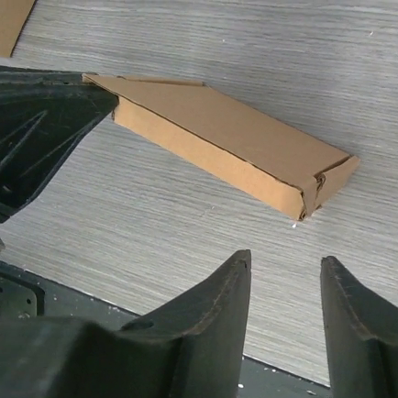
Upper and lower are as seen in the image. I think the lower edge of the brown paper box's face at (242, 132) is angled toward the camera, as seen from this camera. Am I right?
Yes.
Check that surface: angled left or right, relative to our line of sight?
Right.
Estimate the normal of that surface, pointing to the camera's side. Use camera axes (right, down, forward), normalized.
(0.21, -0.83, -0.51)
